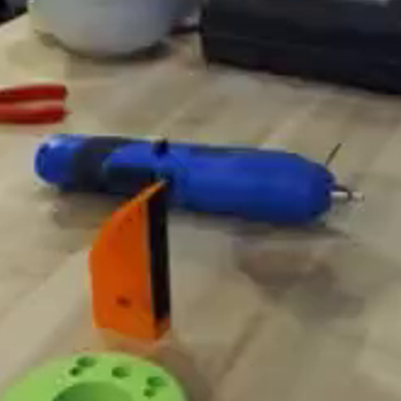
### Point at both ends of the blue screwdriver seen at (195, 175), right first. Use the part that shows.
(350, 198) and (35, 152)

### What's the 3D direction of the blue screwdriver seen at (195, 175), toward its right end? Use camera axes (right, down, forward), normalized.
(0.93, 0.14, -0.33)

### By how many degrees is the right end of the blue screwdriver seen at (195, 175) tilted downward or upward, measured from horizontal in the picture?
down by 8°

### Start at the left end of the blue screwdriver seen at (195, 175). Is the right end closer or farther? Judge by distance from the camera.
closer

